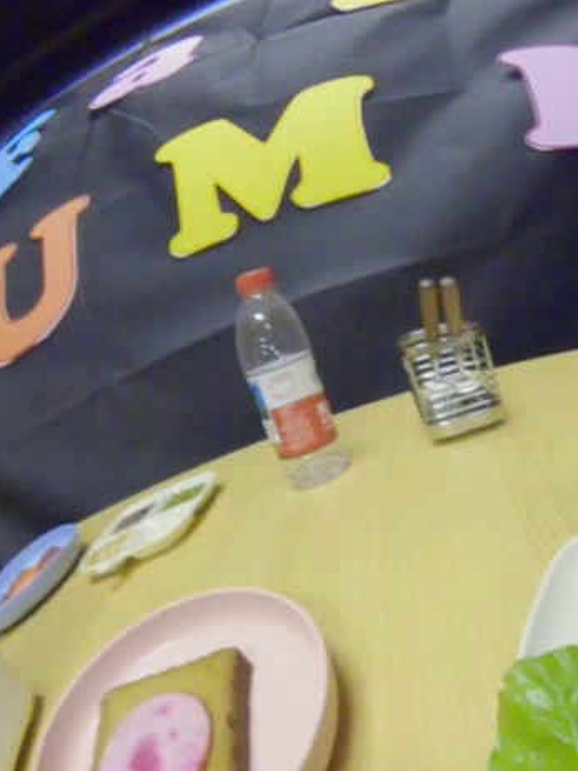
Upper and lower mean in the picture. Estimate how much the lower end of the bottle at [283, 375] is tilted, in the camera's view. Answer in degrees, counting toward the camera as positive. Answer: -2
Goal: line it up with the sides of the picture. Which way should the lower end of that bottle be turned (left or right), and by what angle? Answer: turn it left by 19°
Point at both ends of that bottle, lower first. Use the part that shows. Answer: [325, 481] and [251, 270]
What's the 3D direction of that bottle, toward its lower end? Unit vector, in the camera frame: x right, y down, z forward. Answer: [0.35, 0.93, 0.06]
